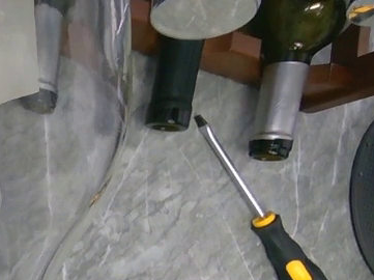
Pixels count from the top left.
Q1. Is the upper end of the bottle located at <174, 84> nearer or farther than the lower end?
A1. farther

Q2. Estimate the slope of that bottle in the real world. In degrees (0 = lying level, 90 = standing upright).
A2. 6 degrees

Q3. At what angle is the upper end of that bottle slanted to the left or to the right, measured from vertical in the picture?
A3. right by 9 degrees

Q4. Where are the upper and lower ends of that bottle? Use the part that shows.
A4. <182, 34> and <167, 131>

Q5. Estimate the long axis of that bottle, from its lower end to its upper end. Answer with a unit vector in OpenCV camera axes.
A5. (0.11, -0.97, 0.20)

